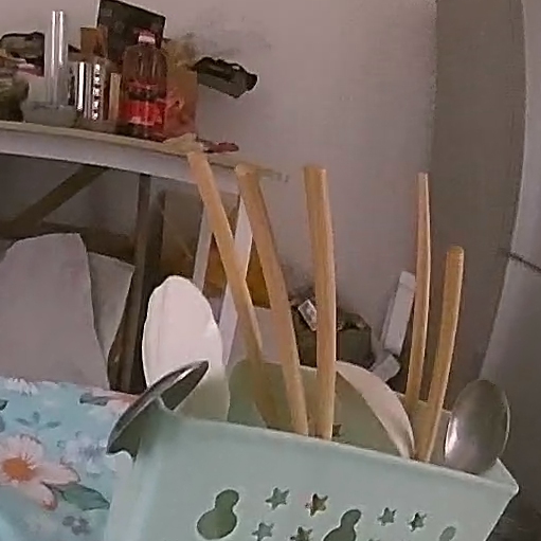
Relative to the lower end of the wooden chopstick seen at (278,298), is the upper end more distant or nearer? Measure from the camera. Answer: Nearer.
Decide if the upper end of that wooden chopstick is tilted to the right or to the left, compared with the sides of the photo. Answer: Left.
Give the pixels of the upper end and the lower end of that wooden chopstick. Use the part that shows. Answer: (243,164) and (300,435)
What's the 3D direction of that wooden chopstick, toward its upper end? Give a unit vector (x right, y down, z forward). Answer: [-0.17, -0.89, -0.42]
